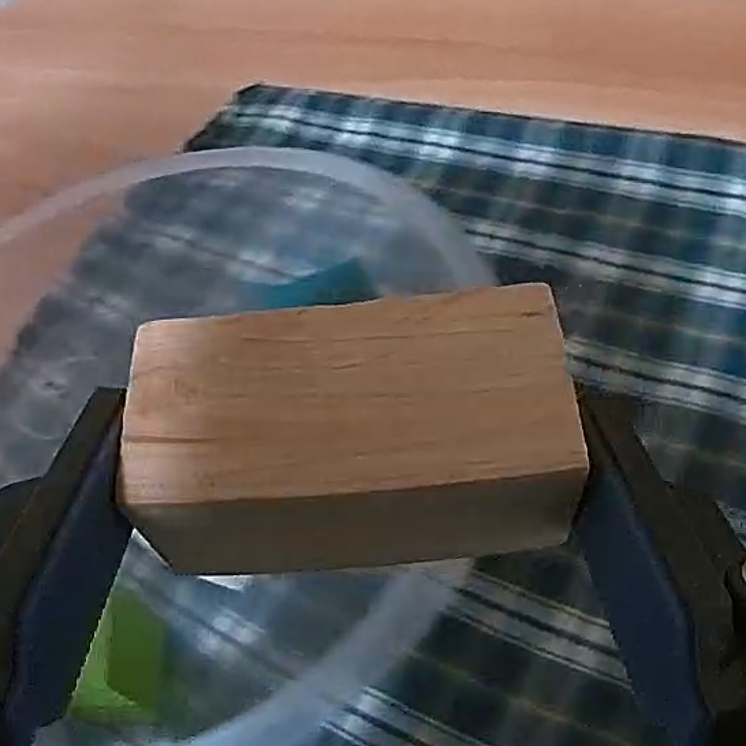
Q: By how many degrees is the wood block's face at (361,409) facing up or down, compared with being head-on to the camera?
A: 26 deg up
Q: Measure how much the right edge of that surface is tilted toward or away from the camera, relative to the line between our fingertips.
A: 4 deg toward
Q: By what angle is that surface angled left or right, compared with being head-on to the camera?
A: 4 deg left
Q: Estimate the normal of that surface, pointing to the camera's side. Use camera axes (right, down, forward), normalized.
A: x=-0.05, y=-0.47, z=-0.88
